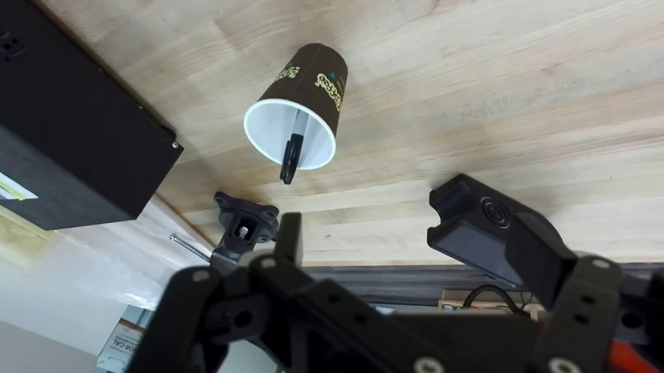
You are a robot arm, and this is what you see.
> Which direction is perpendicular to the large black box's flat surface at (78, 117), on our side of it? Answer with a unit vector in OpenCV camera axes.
x=0.82, y=-0.16, z=-0.56
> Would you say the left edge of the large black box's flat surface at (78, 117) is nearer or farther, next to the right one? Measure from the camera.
nearer
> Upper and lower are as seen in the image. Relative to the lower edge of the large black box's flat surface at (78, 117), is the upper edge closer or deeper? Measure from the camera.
deeper
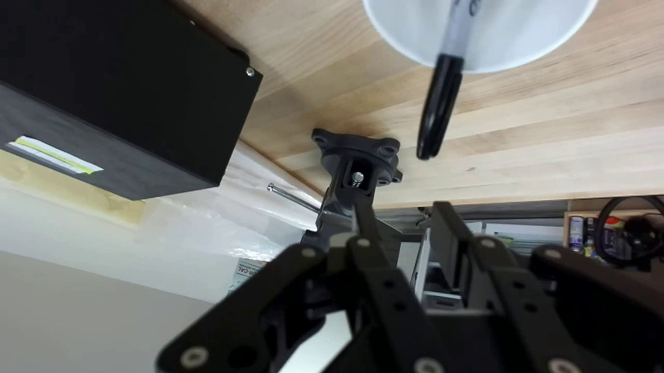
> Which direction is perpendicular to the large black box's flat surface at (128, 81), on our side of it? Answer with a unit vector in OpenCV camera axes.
x=0.66, y=-0.10, z=-0.75
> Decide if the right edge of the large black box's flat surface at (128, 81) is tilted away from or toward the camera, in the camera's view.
away
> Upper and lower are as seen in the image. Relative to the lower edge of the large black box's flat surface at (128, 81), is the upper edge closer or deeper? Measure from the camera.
deeper
